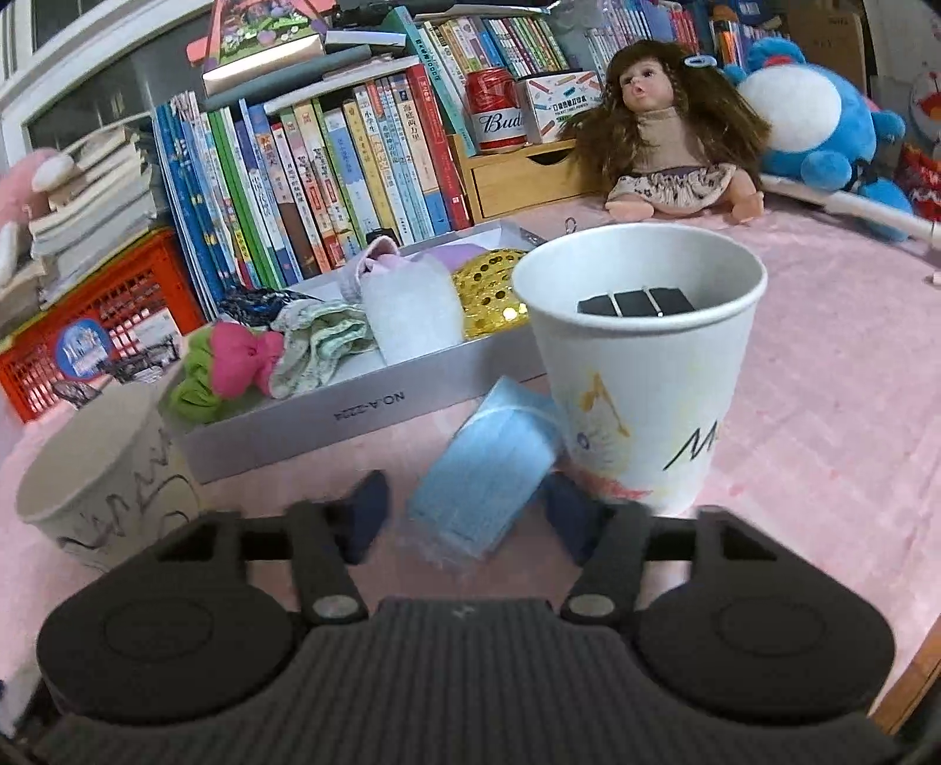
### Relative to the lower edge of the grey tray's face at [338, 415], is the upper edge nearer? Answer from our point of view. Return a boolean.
true

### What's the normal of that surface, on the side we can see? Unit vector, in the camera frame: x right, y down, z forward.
x=0.22, y=0.50, z=-0.84

